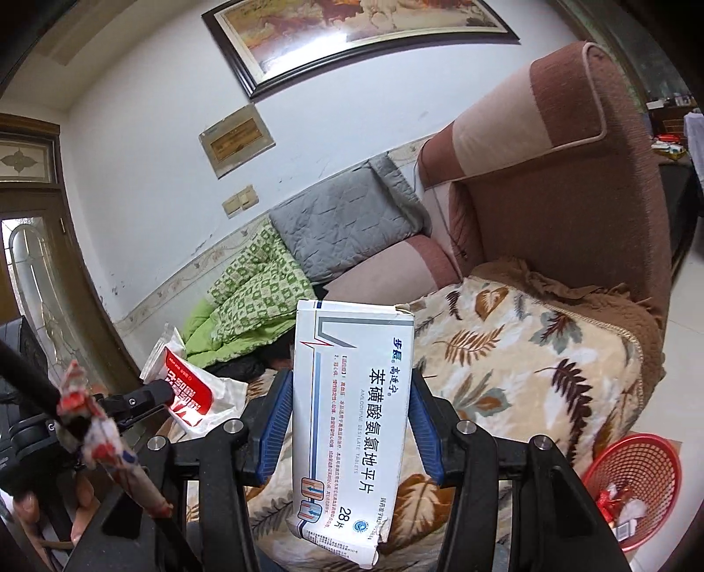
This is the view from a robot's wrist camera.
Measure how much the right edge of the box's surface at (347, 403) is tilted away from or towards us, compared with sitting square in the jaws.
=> 13° towards us
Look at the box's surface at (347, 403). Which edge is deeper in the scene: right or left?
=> The left edge
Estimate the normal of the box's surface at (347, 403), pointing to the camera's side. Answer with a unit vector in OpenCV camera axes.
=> (-0.20, -0.23, -0.95)
